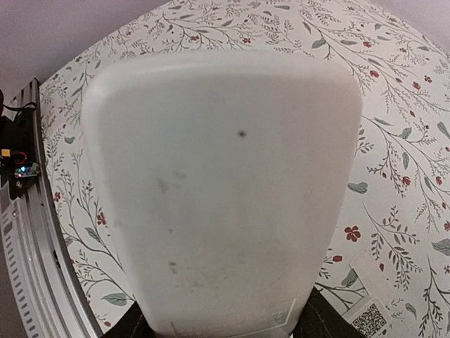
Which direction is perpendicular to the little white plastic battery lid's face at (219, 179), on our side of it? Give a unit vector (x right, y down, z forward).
[0.14, 0.33, -0.93]

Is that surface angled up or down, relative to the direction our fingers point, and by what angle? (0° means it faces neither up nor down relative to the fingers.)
5° up

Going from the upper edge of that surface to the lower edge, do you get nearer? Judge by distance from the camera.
No

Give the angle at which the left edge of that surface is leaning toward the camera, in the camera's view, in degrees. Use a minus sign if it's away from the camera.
8

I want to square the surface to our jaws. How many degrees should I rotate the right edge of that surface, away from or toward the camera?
Turn it 8° toward the camera

